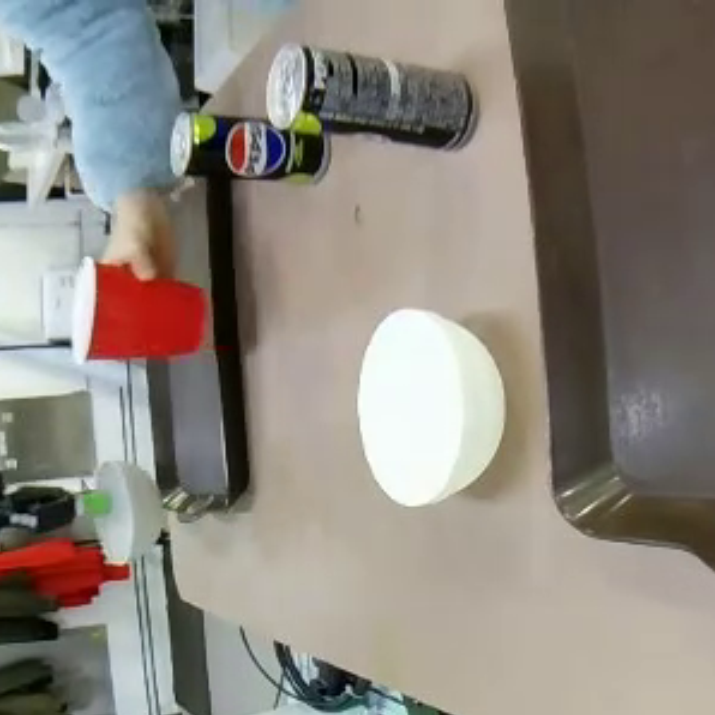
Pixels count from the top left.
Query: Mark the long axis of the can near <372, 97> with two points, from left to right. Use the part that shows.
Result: <268, 79> and <476, 118>
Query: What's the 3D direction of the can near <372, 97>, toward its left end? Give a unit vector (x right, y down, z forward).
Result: [-0.87, -0.03, -0.49]
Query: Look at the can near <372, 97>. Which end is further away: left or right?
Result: Right.
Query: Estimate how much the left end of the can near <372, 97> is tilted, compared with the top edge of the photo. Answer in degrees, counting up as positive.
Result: 11
